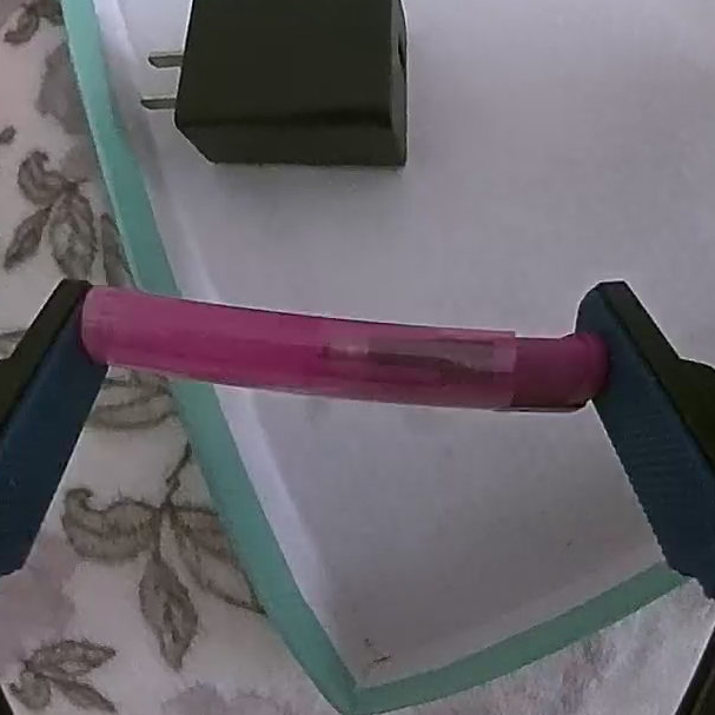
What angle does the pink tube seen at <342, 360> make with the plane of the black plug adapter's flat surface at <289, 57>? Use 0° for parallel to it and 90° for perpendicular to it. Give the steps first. Ends: left <80, 320>; right <606, 377>
Axis, right to left (right, down, forward): (-0.99, -0.11, -0.01)
Other normal: (-0.21, -0.07, -0.97)
Result: 13°
